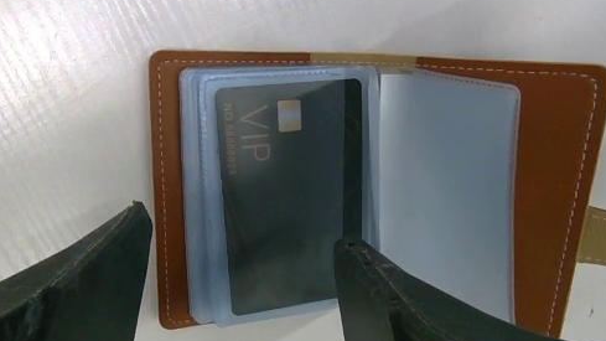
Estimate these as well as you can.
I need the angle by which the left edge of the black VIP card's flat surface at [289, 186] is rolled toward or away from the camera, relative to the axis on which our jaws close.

toward by 11 deg

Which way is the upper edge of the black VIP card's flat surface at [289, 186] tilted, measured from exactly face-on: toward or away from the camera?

toward

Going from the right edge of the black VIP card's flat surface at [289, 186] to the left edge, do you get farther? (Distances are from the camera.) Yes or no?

no

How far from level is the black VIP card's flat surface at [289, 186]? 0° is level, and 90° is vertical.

2 deg

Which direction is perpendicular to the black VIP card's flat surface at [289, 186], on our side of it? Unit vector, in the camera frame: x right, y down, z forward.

x=0.27, y=0.20, z=-0.94

